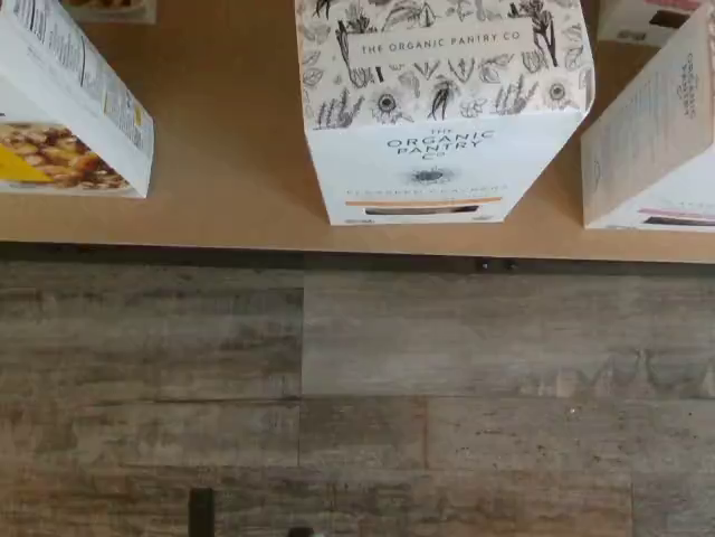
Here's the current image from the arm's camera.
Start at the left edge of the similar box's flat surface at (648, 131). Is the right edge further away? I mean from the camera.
No.
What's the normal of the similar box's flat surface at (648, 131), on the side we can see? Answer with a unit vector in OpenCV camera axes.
(-1.00, 0.01, 0.03)
